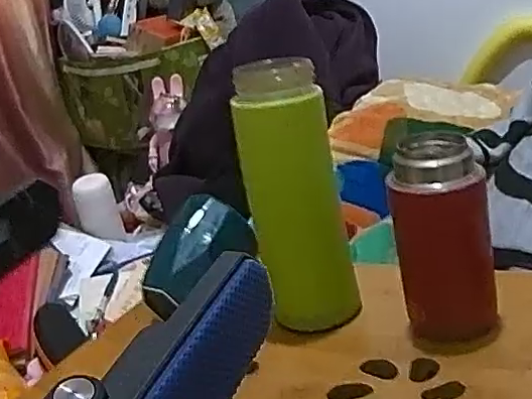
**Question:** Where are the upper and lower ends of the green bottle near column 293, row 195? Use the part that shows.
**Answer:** column 272, row 59 and column 323, row 330

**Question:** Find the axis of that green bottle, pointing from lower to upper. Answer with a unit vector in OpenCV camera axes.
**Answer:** [-0.18, -0.93, -0.31]

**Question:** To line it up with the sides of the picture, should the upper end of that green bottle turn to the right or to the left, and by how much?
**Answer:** Turn it to the right by 11 deg

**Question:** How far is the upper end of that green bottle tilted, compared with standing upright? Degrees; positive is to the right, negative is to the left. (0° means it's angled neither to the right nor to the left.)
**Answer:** 0

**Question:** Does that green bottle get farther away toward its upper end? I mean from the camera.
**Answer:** No

